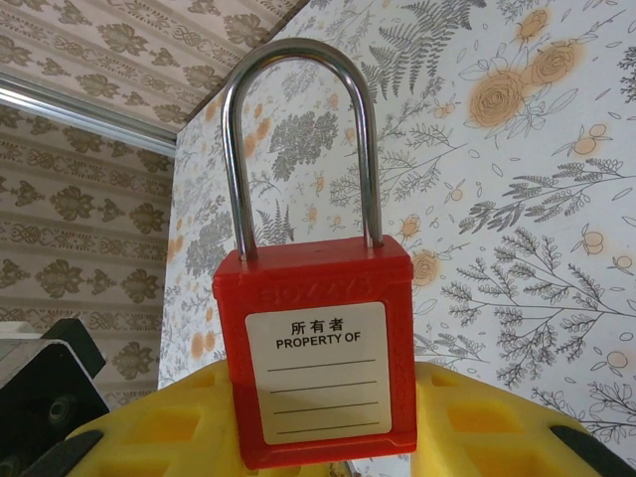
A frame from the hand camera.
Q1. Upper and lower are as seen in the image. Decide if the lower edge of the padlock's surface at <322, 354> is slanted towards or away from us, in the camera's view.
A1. away

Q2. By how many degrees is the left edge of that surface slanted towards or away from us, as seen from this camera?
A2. 2 deg towards

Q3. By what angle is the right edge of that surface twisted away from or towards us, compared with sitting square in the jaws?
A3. 1 deg away

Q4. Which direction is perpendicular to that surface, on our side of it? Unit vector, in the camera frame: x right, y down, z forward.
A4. x=0.01, y=0.27, z=-0.96

